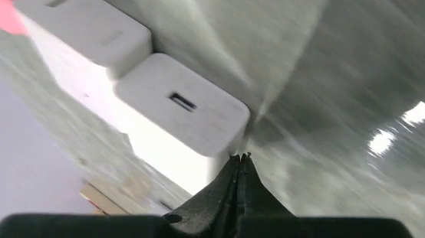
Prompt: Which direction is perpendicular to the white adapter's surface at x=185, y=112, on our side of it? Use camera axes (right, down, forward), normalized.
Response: x=0.07, y=-0.52, z=-0.85

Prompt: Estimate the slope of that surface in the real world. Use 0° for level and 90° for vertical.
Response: 90°

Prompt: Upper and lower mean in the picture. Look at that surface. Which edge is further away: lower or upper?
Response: the upper edge

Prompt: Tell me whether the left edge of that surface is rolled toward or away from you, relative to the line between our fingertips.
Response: toward me

